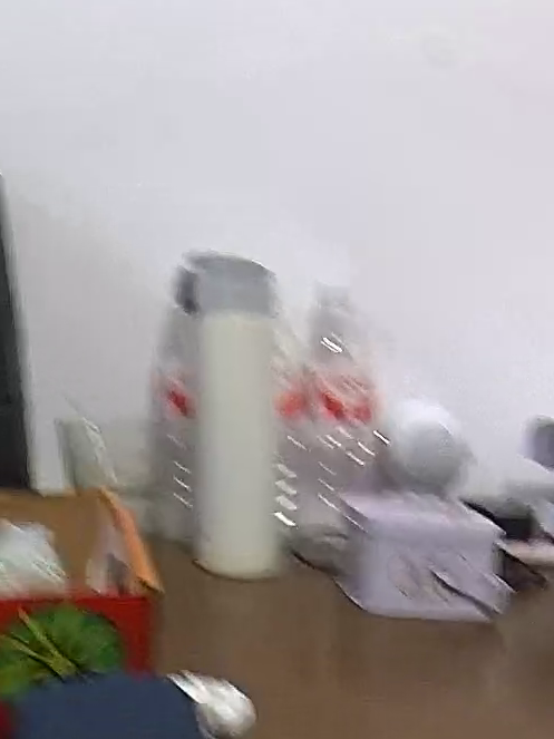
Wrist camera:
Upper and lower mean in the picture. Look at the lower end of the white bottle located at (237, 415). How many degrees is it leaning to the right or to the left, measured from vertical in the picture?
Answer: 0 degrees
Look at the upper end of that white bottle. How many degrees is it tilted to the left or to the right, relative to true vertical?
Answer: to the right by 2 degrees
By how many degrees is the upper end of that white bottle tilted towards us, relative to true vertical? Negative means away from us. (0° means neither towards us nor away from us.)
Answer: 0
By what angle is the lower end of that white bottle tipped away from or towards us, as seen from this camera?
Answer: away from us by 5 degrees
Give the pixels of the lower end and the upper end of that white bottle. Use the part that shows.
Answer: (234, 577) and (232, 255)
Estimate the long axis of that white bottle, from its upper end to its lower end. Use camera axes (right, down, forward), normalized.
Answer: (-0.03, 1.00, 0.02)
